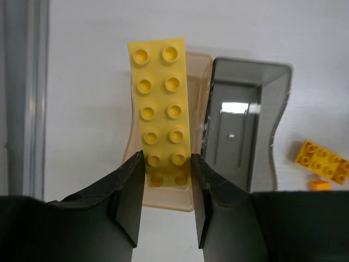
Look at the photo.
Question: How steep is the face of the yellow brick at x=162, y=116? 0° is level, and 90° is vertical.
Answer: 20°

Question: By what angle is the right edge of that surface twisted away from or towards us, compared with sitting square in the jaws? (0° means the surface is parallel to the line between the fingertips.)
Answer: 0°

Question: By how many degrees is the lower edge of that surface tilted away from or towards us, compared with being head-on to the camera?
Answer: 15° away

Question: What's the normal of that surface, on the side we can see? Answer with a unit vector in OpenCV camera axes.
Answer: [-0.02, 0.32, -0.95]

